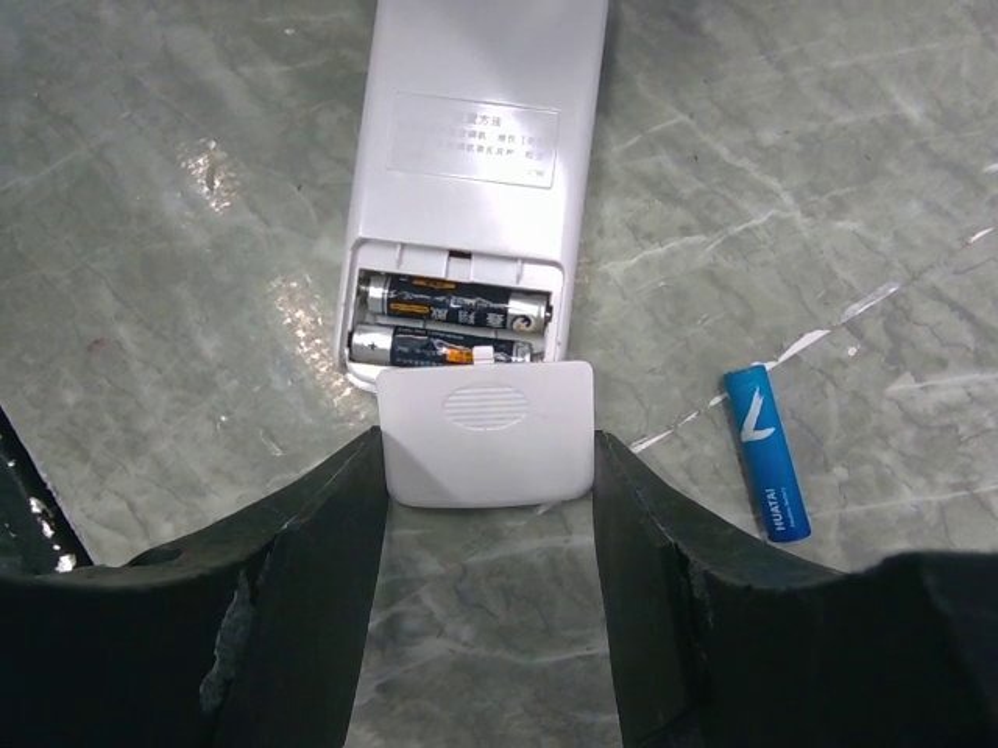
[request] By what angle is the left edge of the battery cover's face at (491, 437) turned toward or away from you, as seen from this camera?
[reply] Away by 1 degree
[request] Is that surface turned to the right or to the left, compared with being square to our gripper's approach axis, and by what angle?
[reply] Right by 2 degrees
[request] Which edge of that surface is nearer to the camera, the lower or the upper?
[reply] Upper
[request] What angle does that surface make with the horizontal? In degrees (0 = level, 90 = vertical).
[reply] 12 degrees
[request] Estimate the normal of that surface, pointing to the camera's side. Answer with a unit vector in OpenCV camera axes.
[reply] x=-0.01, y=0.19, z=-0.98
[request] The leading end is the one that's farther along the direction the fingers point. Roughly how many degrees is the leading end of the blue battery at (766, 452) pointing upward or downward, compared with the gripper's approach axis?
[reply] Up by 39 degrees
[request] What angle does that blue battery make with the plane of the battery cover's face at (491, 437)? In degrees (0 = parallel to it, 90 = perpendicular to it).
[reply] 11 degrees
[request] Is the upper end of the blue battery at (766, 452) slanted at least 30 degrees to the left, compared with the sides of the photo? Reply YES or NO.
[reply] NO
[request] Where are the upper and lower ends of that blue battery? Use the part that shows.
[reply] (742, 368) and (791, 541)
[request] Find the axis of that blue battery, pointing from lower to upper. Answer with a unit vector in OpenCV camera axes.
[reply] x=-0.27, y=-0.96, z=0.01
